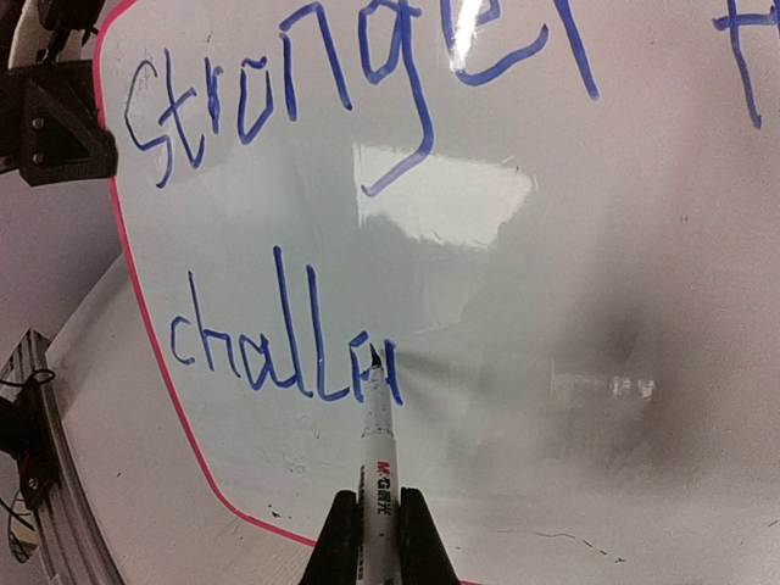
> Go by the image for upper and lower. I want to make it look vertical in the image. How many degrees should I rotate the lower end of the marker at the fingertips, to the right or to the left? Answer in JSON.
{"turn": "left", "degrees": 1}
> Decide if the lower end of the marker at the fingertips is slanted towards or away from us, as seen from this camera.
towards
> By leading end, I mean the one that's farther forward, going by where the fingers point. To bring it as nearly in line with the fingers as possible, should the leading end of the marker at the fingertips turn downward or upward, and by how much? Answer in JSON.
{"turn": "up", "degrees": 1}
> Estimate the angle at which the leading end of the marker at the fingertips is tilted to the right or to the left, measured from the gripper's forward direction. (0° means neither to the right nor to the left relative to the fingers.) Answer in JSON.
{"direction": "left", "degrees": 1}
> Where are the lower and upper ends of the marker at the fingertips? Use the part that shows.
(380, 584) and (377, 345)
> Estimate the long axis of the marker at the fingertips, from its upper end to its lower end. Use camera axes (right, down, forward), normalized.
x=0.03, y=0.43, z=-0.90
